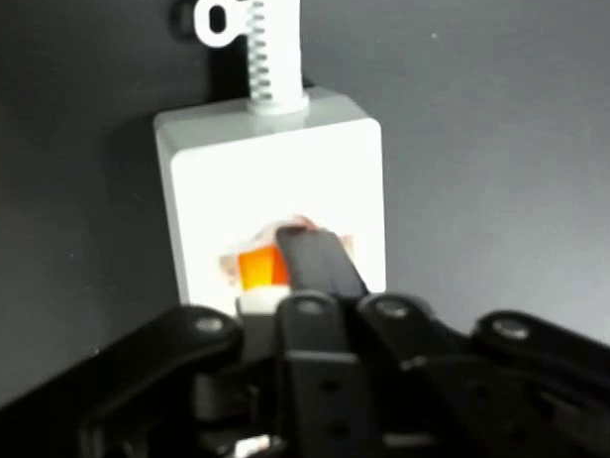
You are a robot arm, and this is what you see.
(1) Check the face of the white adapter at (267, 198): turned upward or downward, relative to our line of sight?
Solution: Down
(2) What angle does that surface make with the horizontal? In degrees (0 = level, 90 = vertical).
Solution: 1°
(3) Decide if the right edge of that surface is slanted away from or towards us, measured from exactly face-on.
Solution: Away
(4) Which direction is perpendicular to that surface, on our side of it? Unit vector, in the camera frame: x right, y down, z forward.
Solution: [0.31, 0.39, -0.87]
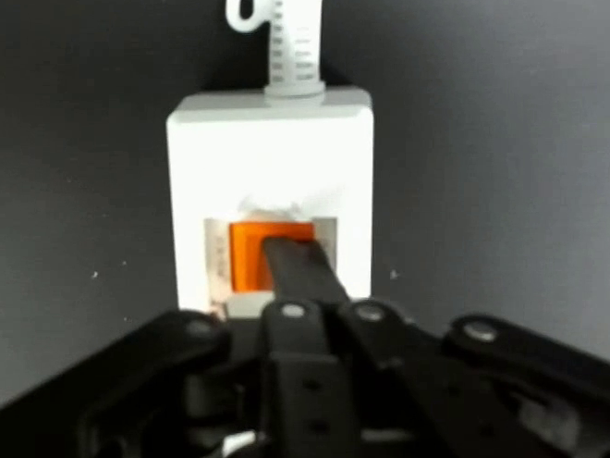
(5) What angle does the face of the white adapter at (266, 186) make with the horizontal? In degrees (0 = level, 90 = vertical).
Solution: 7°
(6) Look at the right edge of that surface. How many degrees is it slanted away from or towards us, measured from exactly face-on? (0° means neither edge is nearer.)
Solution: Away by 2°
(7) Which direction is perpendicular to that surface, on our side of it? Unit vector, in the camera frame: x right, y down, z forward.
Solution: [0.09, 0.31, -0.95]
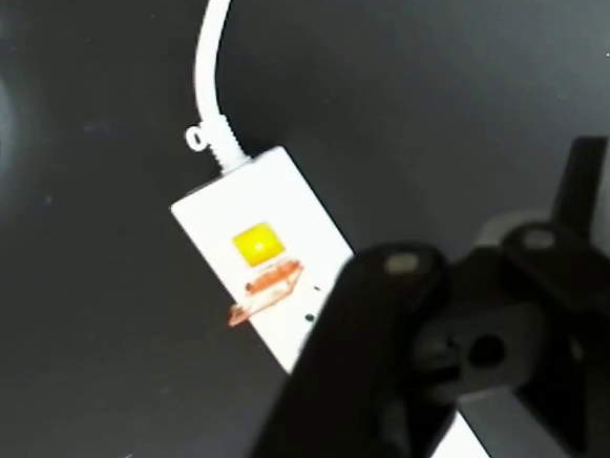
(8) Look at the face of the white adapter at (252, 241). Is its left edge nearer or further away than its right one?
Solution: Further away
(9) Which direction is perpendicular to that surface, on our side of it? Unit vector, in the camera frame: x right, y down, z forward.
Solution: [-0.27, 0.33, -0.91]
